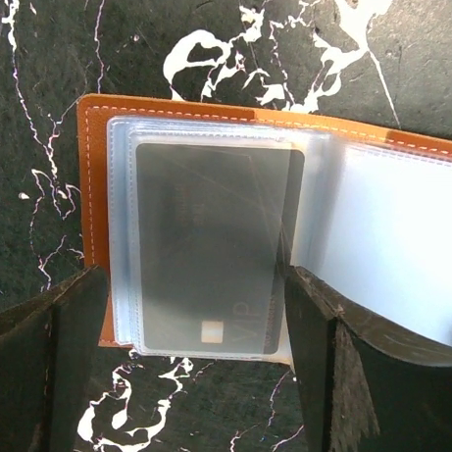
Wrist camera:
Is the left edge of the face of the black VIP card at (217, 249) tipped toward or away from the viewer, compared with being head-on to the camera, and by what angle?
away by 1 degree
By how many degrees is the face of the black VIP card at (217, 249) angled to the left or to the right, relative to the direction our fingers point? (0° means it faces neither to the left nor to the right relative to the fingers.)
left by 3 degrees
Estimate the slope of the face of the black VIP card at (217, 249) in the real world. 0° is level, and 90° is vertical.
3 degrees
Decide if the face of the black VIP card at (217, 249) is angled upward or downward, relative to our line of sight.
down
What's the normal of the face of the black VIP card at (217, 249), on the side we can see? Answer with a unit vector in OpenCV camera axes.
x=0.00, y=0.43, z=-0.90
